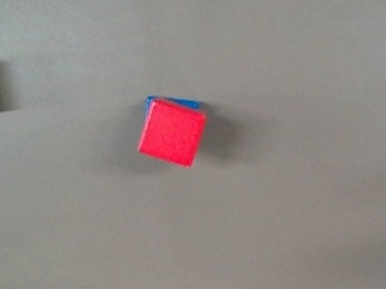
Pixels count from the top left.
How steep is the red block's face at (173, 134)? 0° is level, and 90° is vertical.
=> 3°
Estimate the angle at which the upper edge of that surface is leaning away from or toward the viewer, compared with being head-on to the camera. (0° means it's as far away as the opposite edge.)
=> toward by 7°
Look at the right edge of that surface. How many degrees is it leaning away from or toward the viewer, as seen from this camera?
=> toward by 5°
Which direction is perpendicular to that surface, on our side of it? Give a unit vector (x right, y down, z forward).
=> x=-0.06, y=0.15, z=-0.99
